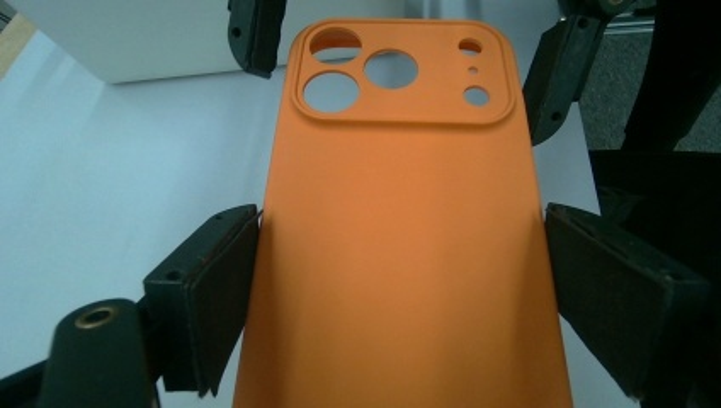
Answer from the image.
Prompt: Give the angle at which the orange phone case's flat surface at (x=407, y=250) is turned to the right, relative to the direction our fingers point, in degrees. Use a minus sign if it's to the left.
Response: -1

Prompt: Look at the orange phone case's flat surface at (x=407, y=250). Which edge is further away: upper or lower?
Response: Upper.

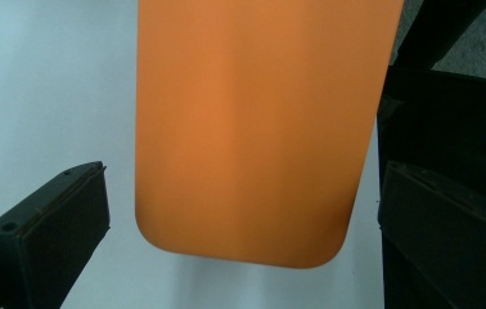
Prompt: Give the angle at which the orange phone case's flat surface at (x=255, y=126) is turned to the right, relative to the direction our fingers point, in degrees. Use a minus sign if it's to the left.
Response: -6

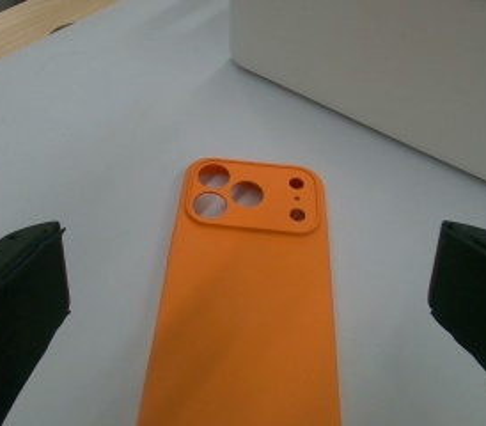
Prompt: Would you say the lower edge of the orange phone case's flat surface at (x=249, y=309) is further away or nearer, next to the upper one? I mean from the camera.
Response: Nearer.

